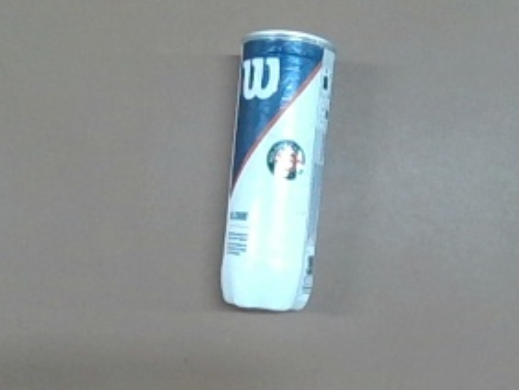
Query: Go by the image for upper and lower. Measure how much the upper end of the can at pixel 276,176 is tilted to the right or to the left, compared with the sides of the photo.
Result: To the right by 6°.
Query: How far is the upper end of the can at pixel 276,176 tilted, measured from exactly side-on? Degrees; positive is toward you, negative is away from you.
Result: -4
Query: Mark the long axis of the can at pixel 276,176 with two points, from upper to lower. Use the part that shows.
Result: 291,31 and 263,310
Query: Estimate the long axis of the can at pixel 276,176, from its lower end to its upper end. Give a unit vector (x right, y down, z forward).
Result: [0.10, -0.99, 0.04]
